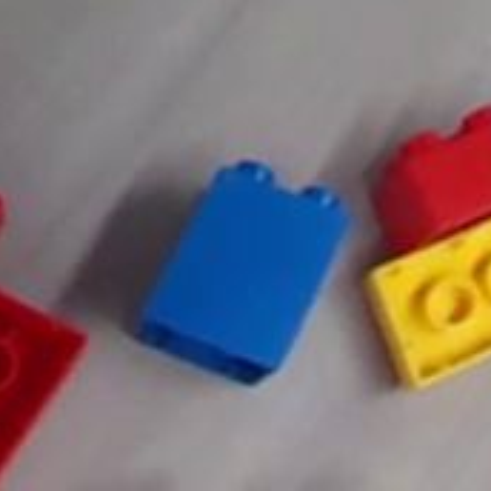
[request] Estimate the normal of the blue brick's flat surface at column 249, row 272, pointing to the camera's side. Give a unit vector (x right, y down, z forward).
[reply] (0.14, -0.23, -0.96)
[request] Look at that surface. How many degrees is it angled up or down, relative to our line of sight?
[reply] Up by 12 degrees.
